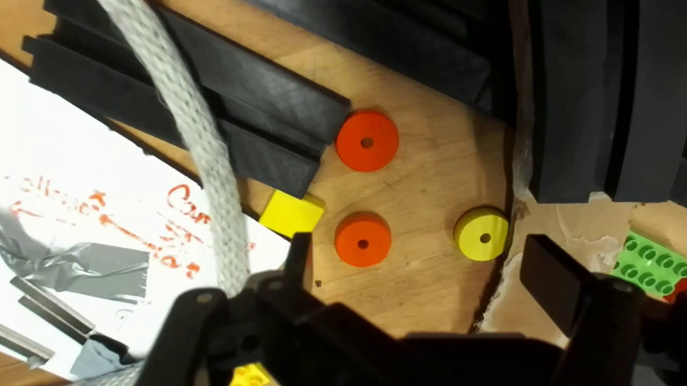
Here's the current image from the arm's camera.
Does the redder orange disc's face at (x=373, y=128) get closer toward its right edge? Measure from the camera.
No.
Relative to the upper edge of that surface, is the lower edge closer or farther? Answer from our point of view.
Farther.
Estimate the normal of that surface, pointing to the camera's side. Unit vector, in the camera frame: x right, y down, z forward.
x=0.08, y=0.41, z=-0.91
